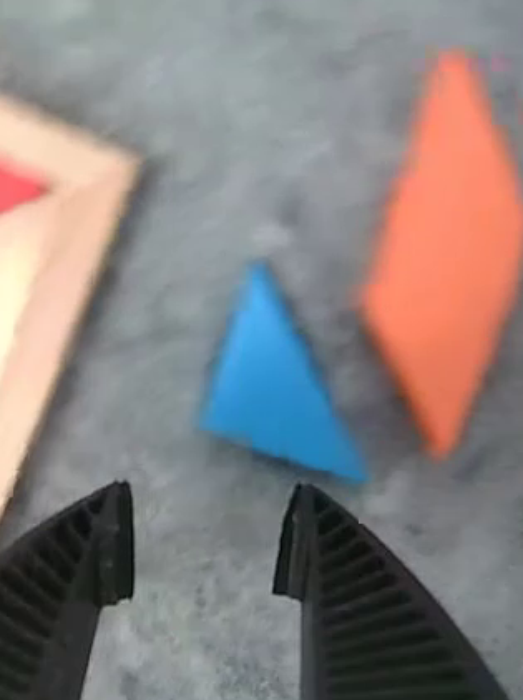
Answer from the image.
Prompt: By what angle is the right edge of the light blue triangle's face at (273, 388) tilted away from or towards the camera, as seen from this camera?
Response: away by 8 deg

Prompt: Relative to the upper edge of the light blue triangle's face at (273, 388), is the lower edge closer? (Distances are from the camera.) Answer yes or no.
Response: no

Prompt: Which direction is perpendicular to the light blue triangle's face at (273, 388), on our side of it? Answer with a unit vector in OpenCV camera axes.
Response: (0.12, 0.15, -0.98)

